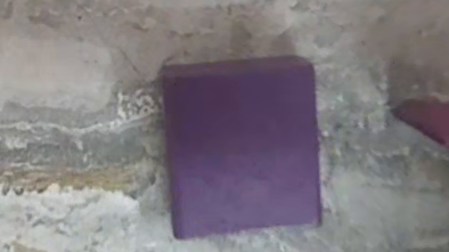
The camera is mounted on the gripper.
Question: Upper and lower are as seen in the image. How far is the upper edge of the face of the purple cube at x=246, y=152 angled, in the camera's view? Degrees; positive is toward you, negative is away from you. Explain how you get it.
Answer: Normal (right, down, forward): x=0.10, y=0.21, z=-0.97
Result: 14

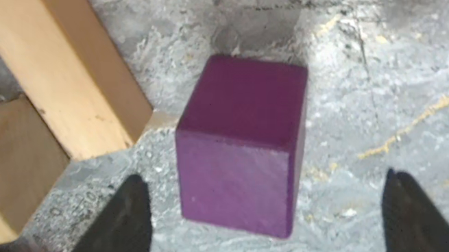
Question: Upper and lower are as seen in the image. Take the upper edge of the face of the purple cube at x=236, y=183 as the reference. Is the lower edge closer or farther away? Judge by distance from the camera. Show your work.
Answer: Normal (right, down, forward): x=-0.27, y=0.64, z=-0.72
Result: farther away

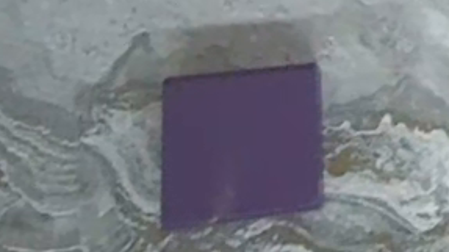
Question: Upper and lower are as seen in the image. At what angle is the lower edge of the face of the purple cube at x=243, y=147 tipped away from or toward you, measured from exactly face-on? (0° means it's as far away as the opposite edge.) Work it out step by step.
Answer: Normal (right, down, forward): x=-0.14, y=-0.02, z=-0.99
Result: 0°

